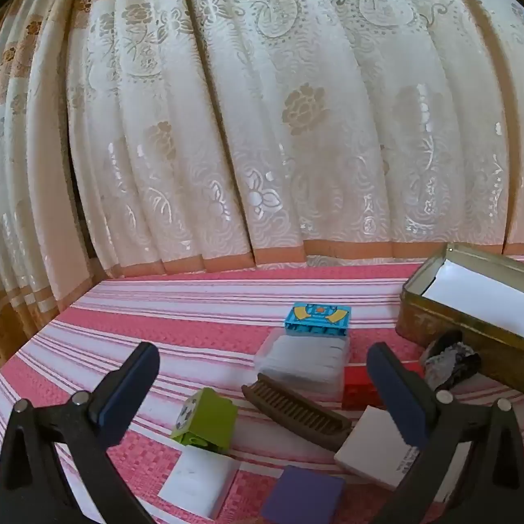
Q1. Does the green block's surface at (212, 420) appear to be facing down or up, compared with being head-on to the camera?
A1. up

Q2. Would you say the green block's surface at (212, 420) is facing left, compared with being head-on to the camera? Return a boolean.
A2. false

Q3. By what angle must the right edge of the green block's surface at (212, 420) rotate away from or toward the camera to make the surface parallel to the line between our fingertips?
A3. turn it 37° toward the camera

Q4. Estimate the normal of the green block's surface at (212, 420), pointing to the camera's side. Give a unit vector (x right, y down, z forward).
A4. [0.61, -0.69, -0.40]

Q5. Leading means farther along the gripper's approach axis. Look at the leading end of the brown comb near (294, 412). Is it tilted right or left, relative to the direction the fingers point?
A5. left

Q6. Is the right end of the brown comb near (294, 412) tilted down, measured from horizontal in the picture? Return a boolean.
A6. true

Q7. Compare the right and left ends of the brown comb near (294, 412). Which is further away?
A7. left

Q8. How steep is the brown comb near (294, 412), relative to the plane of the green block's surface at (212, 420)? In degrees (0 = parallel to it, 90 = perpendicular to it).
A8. 36°

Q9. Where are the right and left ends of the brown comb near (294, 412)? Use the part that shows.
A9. (345, 441) and (246, 380)

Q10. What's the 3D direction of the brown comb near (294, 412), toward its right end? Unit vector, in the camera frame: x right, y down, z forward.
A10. [0.70, 0.17, -0.69]

